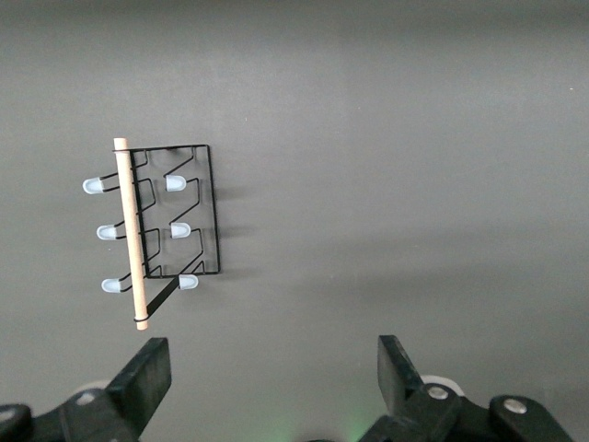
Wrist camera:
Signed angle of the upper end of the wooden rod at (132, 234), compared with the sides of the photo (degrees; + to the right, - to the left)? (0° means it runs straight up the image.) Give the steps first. Ends: upper (122, 138); lower (144, 329)
Result: -7
